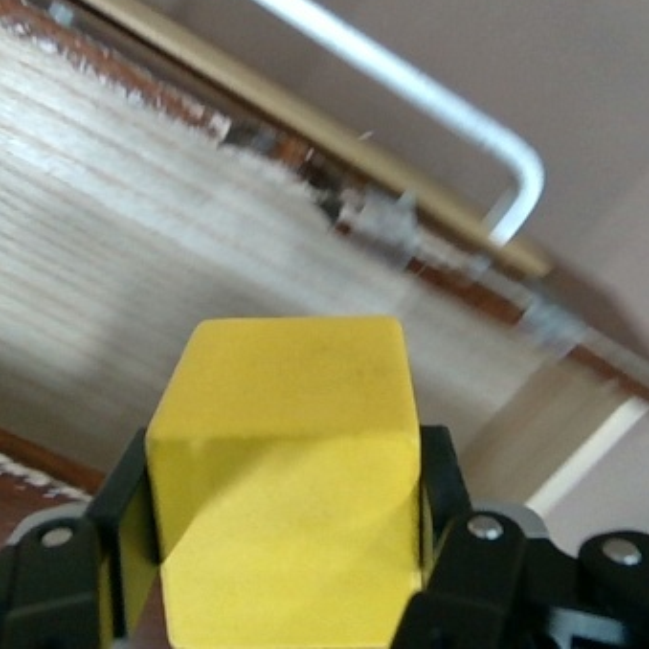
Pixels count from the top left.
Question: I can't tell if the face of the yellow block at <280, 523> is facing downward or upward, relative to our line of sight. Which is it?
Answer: Down

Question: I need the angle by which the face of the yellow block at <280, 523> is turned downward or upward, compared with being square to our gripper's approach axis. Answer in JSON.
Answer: {"direction": "down", "degrees": 3}

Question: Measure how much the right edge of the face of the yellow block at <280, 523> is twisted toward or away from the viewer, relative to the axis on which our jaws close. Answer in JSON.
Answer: {"direction": "toward", "degrees": 3}

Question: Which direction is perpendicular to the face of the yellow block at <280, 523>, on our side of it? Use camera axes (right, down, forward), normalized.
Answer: [-0.06, 0.34, -0.94]

